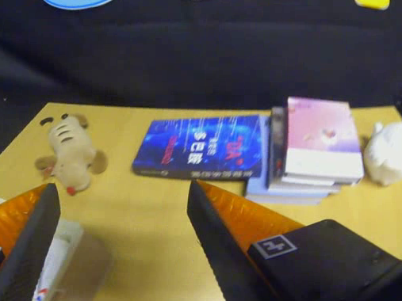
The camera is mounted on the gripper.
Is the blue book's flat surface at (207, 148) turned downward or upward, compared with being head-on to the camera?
Up

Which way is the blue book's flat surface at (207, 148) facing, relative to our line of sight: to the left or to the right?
Left

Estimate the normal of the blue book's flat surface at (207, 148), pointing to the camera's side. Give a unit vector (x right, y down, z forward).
(-0.14, -0.70, -0.70)

